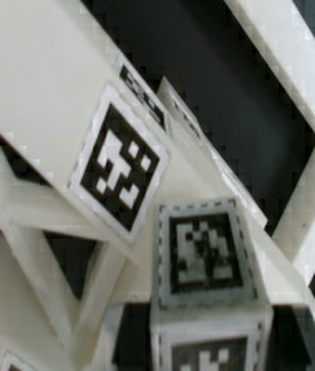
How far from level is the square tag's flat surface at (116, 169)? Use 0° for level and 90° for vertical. 2°
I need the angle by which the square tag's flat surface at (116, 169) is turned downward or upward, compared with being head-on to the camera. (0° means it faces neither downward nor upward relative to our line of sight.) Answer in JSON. {"direction": "down", "degrees": 18}
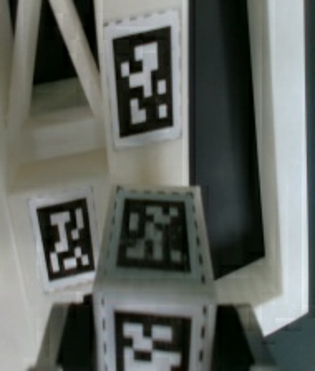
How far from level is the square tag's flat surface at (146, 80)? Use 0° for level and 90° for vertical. 2°
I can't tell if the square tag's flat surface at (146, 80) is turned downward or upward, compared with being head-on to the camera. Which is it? down
